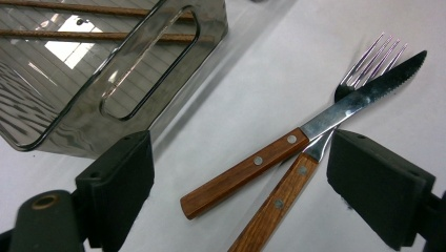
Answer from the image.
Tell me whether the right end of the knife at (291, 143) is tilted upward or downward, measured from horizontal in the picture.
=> Upward.
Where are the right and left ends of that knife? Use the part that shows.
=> (430, 56) and (182, 210)
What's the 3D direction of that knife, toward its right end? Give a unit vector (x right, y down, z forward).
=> [0.85, -0.52, 0.04]
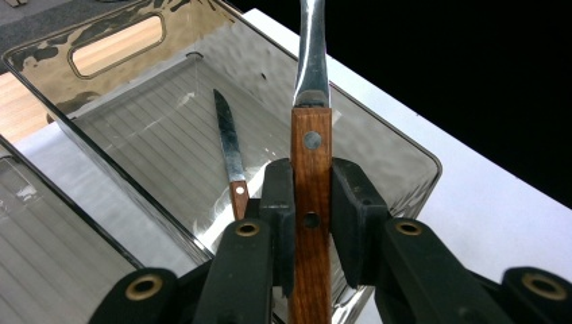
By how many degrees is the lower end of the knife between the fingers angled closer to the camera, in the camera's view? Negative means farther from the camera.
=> -3
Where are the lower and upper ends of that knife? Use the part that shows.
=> (312, 323) and (312, 0)
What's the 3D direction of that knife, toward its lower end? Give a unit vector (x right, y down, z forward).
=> [0.00, 1.00, 0.05]
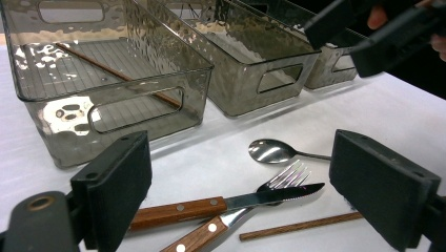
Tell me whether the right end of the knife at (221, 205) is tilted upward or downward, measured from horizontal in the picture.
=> Upward.
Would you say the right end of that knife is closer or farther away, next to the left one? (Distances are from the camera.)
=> Farther away.
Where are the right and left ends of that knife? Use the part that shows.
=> (308, 189) and (129, 221)
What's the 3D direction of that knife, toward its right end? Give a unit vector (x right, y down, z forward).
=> [0.94, -0.05, 0.34]
